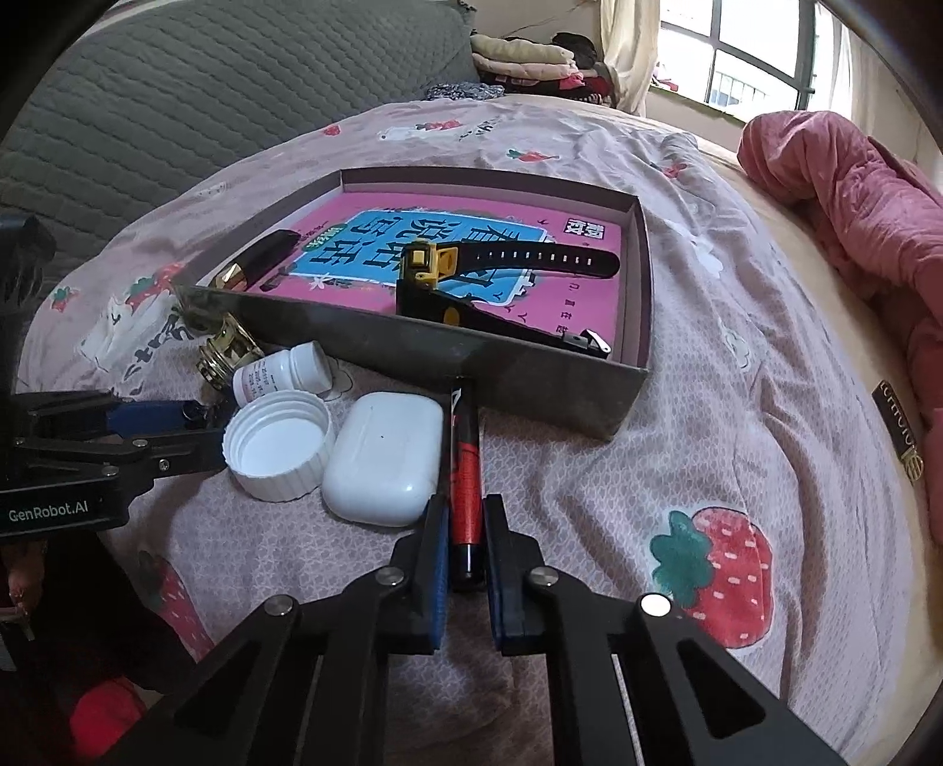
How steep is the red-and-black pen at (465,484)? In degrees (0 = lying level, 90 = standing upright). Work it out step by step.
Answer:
Ends: upper (463,378); lower (467,590)
Axis, lower to upper (right, down, forward): (-0.03, -0.75, 0.66)
Up: (0.02, -0.63, -0.78)
Result: 2°
